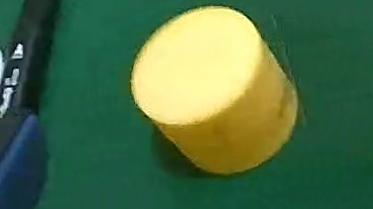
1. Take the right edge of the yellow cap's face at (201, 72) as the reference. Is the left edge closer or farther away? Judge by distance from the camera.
farther away
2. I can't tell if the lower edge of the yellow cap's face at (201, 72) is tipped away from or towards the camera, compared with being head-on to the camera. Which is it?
towards
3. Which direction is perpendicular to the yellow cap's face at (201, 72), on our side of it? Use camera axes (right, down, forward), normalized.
[-0.44, -0.47, -0.77]
